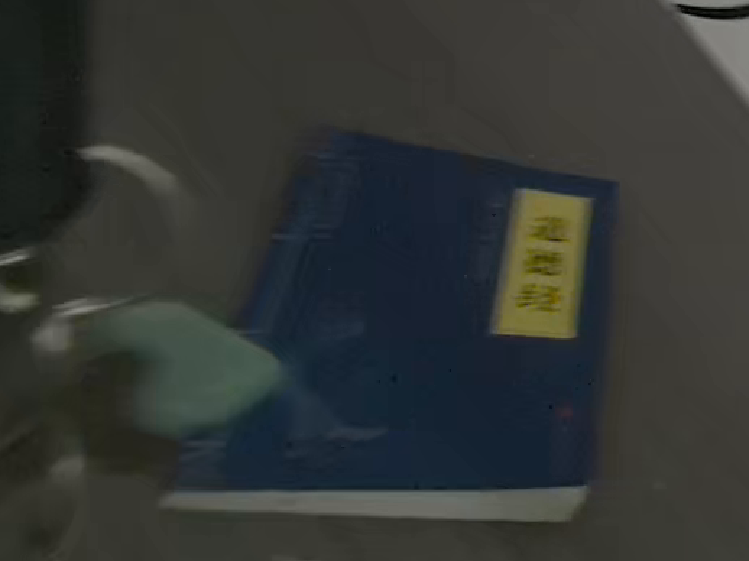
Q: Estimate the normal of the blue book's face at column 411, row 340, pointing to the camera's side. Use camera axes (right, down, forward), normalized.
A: [0.17, -0.66, -0.74]
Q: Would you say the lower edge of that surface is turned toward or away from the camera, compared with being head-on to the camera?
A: toward
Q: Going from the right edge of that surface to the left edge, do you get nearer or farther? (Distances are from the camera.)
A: nearer
